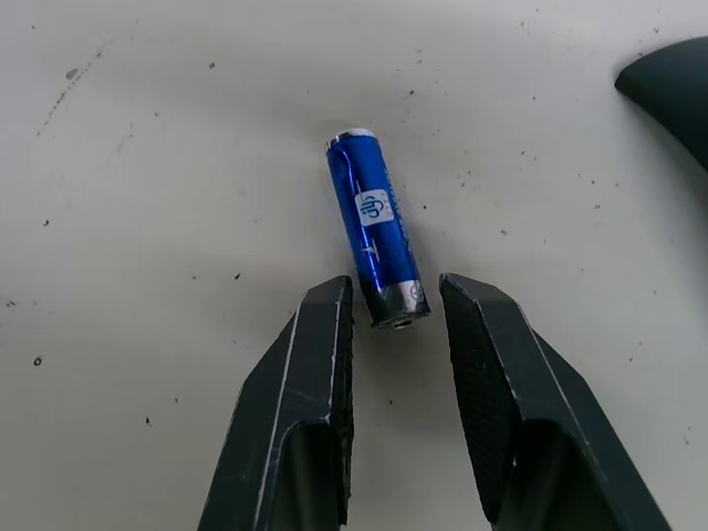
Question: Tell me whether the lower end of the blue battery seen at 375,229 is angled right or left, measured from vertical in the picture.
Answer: Right

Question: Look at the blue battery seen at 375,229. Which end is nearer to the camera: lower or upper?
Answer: The lower end

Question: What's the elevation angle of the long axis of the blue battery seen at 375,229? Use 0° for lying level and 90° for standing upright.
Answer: 6 degrees

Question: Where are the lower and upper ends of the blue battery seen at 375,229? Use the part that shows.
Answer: 403,326 and 345,130

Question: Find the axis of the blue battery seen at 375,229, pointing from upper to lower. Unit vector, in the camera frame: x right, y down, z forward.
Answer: [0.27, 0.95, -0.15]

